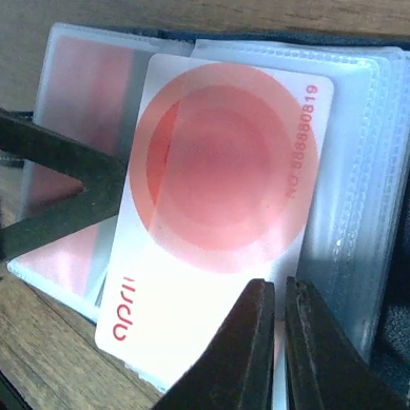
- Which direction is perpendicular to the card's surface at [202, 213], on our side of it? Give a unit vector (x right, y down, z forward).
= (-0.55, 0.06, -0.83)
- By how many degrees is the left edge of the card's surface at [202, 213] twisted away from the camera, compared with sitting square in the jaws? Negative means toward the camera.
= 23
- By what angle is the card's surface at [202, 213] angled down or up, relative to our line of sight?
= Down by 5°.
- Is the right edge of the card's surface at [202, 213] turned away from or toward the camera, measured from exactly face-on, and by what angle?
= Toward by 34°.
